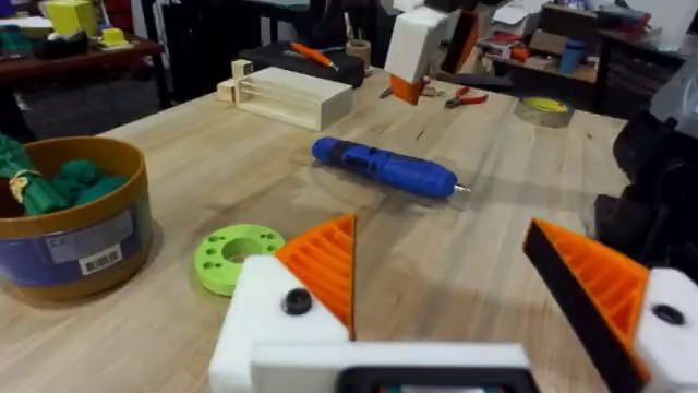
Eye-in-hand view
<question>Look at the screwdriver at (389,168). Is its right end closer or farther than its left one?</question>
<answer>Closer.</answer>
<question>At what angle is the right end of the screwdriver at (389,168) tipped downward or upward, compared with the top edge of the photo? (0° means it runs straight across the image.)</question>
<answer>Down by 16°.</answer>
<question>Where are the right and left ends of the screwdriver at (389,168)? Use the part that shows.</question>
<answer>(469,191) and (312,145)</answer>
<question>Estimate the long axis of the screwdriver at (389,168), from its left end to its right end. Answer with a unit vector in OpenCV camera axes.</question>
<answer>(0.87, 0.30, -0.40)</answer>
